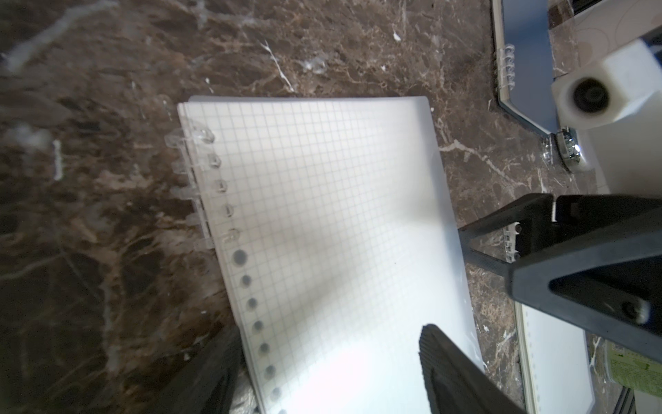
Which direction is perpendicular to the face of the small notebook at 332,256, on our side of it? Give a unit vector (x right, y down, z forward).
[0.52, -0.09, -0.85]

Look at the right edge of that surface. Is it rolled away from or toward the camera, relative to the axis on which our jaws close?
Away from the camera

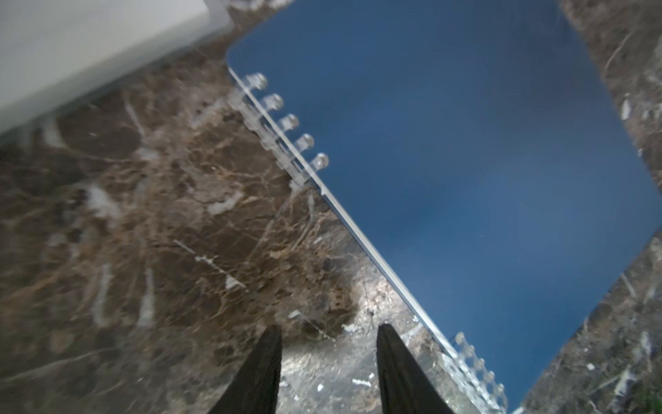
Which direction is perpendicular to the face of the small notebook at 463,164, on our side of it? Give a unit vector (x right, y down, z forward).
[0.21, 0.04, -0.98]

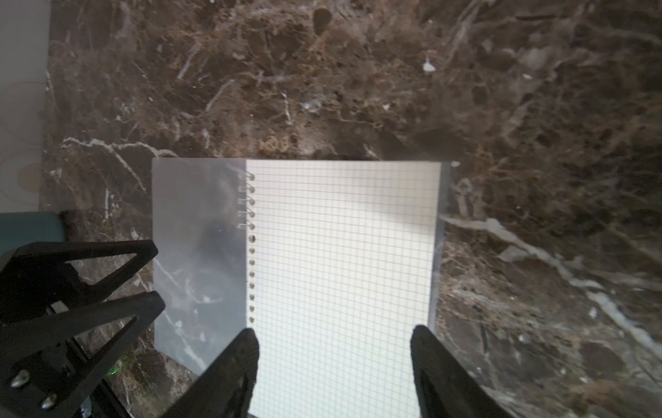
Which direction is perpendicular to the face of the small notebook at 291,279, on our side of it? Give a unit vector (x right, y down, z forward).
[-0.42, 0.06, -0.90]

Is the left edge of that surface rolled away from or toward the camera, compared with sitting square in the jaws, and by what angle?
24 degrees away from the camera

